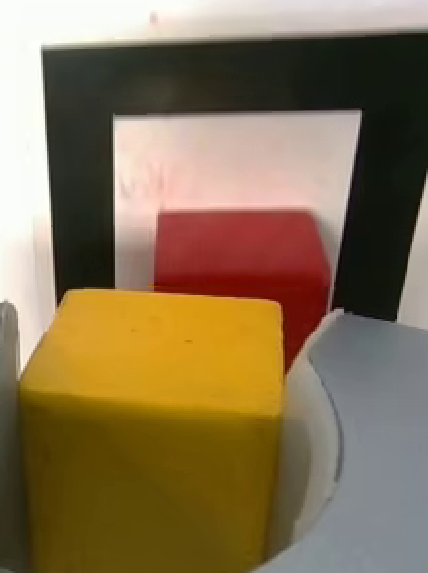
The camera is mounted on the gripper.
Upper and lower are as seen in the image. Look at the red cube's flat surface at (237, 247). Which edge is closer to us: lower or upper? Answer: the lower edge
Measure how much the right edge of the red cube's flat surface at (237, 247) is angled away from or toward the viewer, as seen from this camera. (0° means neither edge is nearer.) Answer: away from the viewer by 6 degrees
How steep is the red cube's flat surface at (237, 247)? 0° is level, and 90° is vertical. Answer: 87 degrees
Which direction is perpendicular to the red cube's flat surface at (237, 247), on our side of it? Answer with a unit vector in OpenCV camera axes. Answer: (0.03, -0.88, -0.48)
